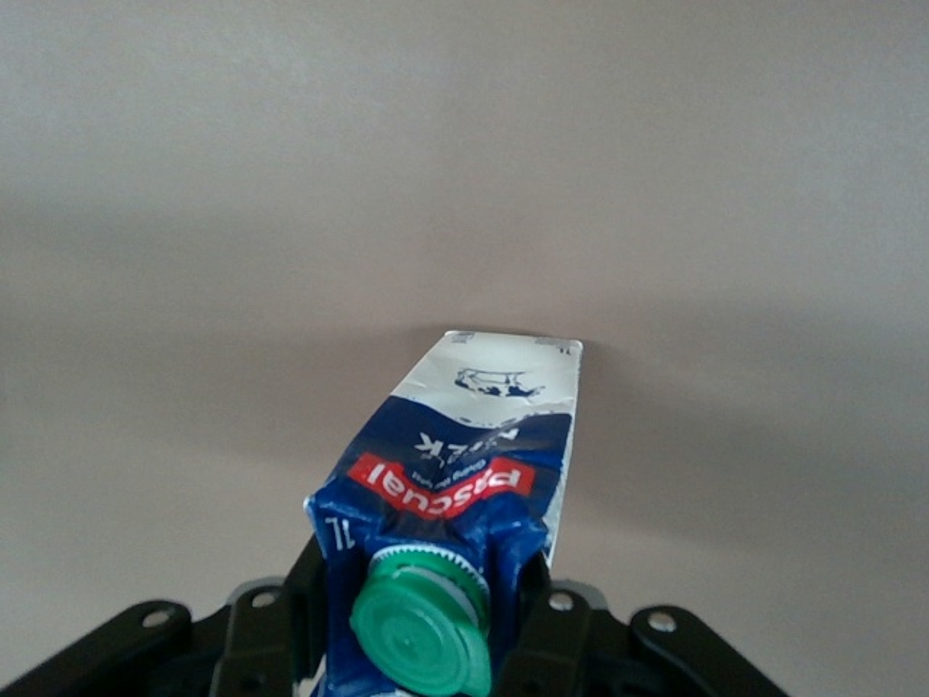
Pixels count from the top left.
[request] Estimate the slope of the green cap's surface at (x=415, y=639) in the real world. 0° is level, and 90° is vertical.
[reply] 12°
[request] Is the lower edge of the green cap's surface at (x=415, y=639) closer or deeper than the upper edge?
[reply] deeper
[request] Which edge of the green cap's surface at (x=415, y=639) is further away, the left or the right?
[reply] left
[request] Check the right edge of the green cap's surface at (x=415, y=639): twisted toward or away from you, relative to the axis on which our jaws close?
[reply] toward
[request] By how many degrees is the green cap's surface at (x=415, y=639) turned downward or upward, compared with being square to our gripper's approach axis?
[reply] 6° down
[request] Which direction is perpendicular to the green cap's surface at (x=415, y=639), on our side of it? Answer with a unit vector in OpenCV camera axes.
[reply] [-0.32, 0.21, -0.92]
